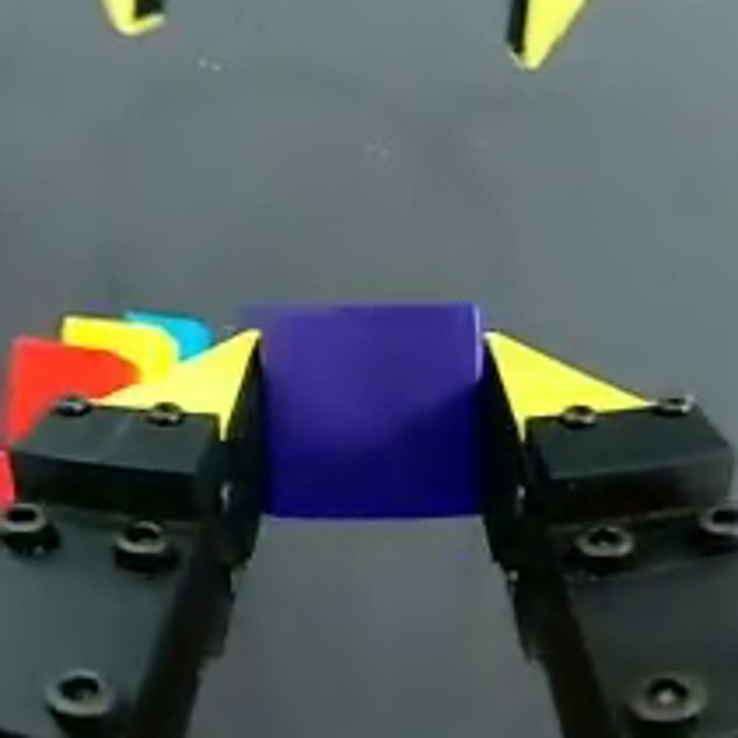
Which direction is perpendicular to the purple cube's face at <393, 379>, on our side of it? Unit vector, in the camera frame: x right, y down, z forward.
[-0.01, -0.39, -0.92]

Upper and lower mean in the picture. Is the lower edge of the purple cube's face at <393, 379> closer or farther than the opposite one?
Closer.

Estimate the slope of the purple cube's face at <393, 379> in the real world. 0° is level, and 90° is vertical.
17°.

